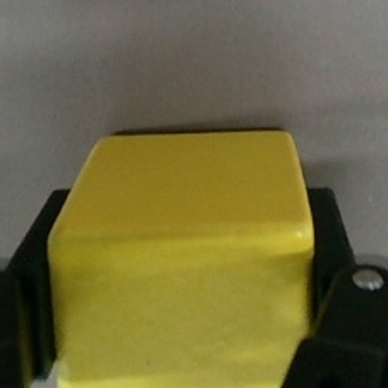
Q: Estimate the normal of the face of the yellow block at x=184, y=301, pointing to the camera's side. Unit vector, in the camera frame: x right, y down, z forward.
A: [-0.04, 0.43, -0.90]
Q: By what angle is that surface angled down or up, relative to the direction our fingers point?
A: down by 1°
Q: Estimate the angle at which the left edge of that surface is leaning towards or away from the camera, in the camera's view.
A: away from the camera by 3°
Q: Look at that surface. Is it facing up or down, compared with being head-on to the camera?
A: down
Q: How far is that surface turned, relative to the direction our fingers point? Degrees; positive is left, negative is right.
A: -1
